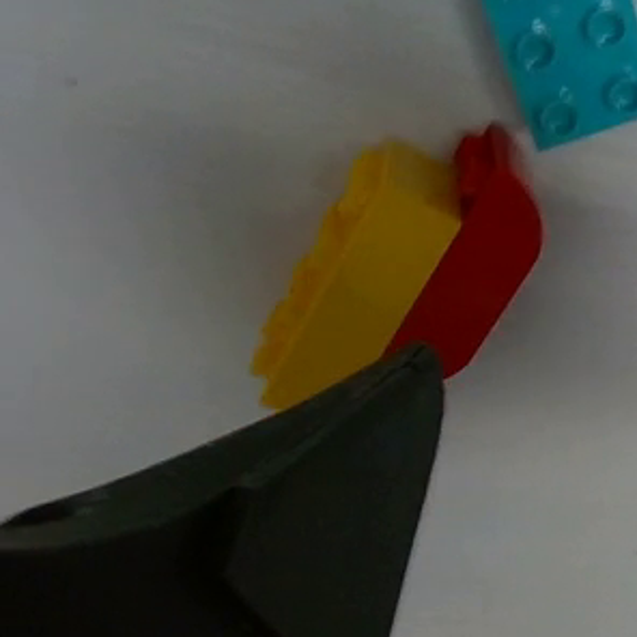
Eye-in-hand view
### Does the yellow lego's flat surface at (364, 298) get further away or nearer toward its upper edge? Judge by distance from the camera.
Nearer

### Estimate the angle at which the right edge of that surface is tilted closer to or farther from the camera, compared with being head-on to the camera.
Closer by 8°

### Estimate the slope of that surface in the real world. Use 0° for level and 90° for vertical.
7°

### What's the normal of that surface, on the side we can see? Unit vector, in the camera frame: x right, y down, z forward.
x=-0.16, y=0.43, z=-0.89

